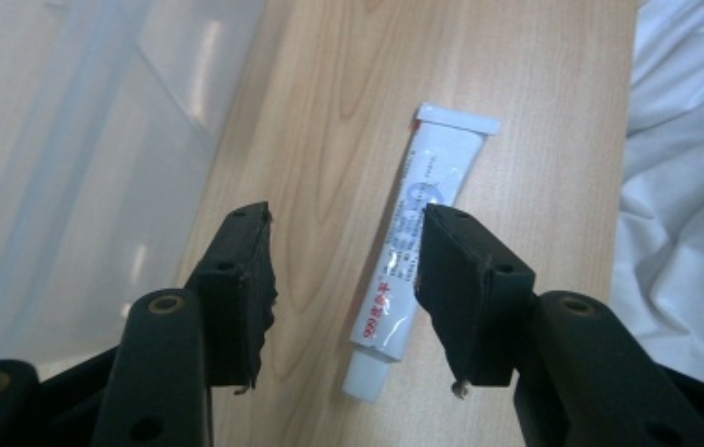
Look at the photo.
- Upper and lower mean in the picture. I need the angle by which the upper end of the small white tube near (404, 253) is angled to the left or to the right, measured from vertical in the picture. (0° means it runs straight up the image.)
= 18° right
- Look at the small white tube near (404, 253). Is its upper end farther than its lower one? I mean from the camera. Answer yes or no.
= yes
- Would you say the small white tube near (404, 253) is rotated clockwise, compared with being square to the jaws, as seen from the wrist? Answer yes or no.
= yes
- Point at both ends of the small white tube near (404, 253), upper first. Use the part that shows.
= (449, 108) and (357, 397)
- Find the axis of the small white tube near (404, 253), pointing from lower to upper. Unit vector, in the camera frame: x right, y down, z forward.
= (0.33, -0.89, 0.32)
